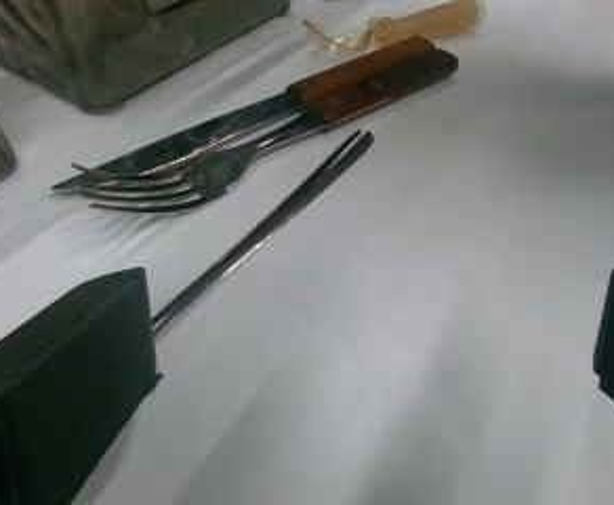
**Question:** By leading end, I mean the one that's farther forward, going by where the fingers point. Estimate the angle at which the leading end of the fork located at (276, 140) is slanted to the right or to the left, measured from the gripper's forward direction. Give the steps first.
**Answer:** Ends: right (455, 54); left (98, 227)
Axis, left to right (right, down, forward): [0.77, -0.49, 0.41]
Fingers: [0.05, -0.32, 0.95]
Result: 52° to the right.

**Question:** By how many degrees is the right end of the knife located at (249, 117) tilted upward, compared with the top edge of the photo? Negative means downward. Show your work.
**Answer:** Ends: right (432, 40); left (60, 197)
Result: 23

